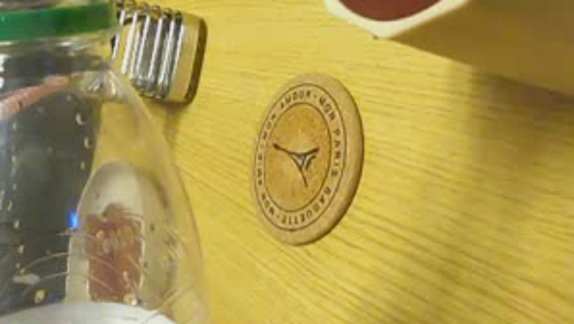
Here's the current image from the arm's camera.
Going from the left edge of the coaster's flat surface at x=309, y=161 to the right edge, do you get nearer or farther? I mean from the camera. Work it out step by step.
Normal (right, down, forward): x=-0.80, y=-0.19, z=-0.57
Result: nearer
